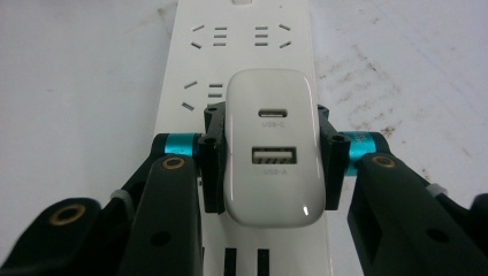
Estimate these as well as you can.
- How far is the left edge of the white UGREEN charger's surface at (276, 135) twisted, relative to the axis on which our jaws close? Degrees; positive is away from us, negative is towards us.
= 4
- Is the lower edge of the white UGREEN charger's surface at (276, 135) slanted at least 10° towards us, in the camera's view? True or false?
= true
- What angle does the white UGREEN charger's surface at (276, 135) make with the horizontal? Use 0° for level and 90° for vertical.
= 4°
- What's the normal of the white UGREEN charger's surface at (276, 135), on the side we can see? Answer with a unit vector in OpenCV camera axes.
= [-0.06, -0.31, -0.95]
